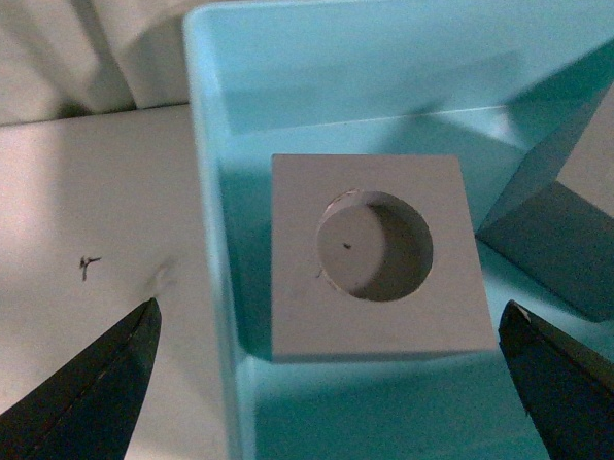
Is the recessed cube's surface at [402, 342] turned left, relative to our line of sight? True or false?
False
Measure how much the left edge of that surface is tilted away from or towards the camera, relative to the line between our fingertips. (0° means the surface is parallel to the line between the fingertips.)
Towards by 1°
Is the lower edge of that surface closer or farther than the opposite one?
Closer
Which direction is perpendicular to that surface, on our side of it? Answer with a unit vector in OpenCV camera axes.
[0.09, -0.38, -0.92]
